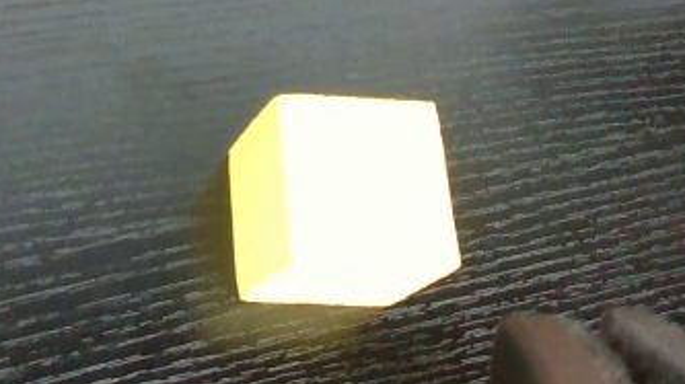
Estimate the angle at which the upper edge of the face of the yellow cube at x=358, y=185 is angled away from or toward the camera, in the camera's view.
away by 19°

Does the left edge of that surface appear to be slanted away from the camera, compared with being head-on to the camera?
no

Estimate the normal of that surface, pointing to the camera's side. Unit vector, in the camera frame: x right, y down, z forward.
(0.34, -0.30, -0.89)

